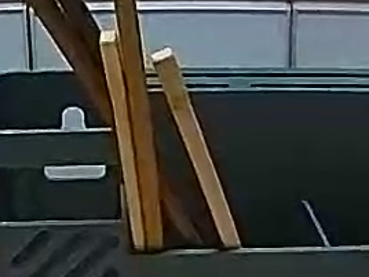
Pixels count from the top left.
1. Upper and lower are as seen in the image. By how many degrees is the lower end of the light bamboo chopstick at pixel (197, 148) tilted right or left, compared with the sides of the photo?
20° right
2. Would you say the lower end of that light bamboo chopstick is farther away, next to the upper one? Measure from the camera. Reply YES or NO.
YES
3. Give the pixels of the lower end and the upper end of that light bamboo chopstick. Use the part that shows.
(233, 249) and (159, 49)
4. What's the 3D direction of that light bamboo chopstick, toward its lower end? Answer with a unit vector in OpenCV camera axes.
(0.27, 0.72, 0.64)
